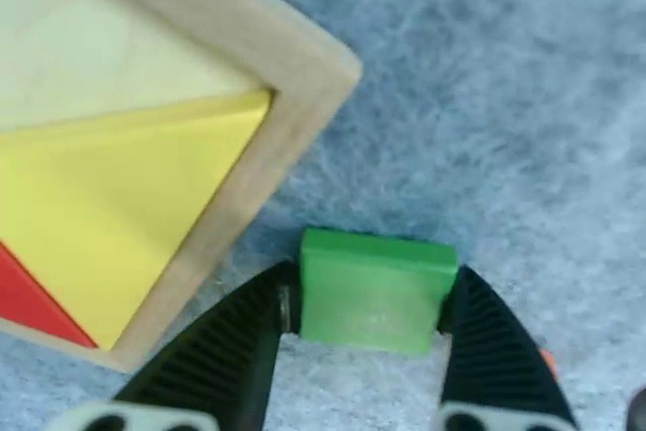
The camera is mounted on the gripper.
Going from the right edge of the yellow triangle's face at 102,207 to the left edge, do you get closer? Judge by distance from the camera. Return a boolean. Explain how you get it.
Normal (right, down, forward): x=-0.09, y=0.68, z=-0.73
Result: false
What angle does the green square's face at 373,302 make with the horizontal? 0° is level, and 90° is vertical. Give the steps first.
Normal (right, down, forward): x=-0.09, y=0.64, z=-0.77
Up: x=-0.11, y=0.67, z=-0.73
Result: 3°
